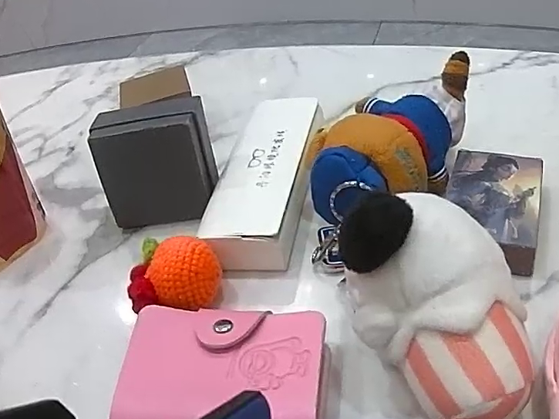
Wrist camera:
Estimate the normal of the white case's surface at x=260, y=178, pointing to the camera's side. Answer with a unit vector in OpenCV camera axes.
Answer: (-0.18, -0.77, -0.61)
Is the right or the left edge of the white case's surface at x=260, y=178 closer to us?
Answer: right
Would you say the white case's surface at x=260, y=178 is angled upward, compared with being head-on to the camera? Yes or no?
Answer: yes
